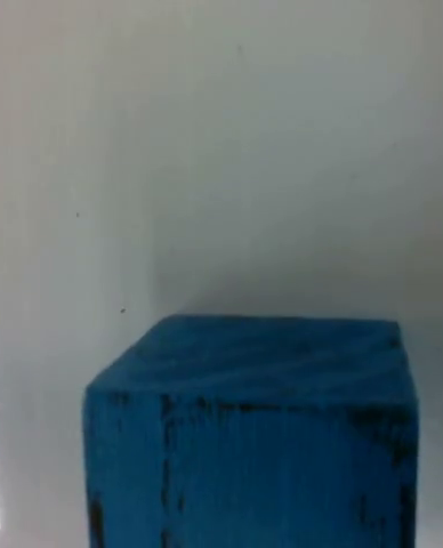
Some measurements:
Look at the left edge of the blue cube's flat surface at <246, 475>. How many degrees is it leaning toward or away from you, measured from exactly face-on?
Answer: 11 degrees away from me
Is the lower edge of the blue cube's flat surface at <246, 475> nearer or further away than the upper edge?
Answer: further away
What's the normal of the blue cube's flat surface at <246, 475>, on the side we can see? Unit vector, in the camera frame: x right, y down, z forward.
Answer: [-0.21, 0.13, -0.97]
